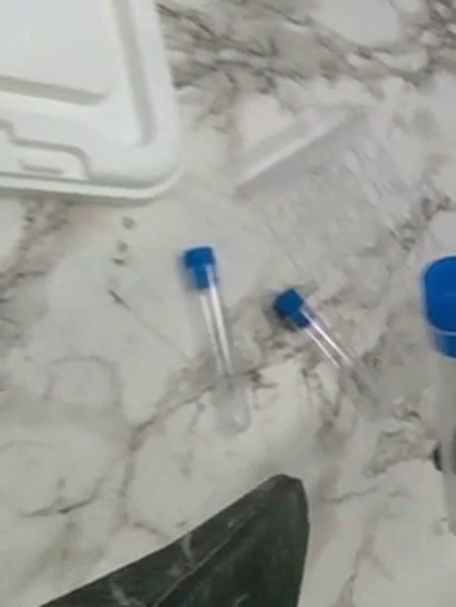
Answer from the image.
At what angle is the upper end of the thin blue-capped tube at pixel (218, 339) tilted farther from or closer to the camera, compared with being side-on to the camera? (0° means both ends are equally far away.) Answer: 4 deg farther
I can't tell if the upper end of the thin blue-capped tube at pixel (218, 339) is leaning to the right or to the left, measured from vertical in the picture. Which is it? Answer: left
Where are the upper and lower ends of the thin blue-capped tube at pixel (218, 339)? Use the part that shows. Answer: (197, 246) and (239, 431)
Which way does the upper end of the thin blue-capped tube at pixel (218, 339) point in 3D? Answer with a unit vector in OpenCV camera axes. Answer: (-0.20, -0.97, 0.11)
